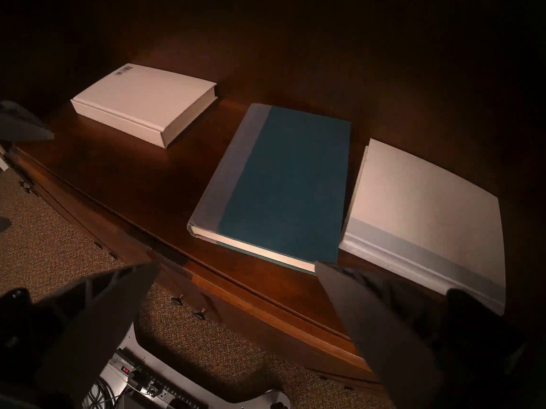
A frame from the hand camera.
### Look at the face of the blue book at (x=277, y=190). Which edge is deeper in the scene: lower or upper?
upper

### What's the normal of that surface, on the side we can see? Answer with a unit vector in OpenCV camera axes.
x=0.10, y=-0.54, z=-0.83

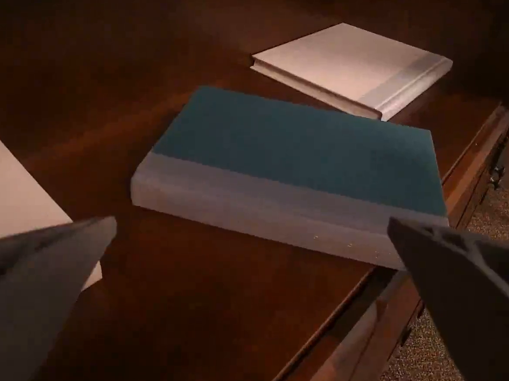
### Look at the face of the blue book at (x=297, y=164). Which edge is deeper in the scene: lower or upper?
upper

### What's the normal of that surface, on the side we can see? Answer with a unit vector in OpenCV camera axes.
x=0.09, y=-0.73, z=-0.67

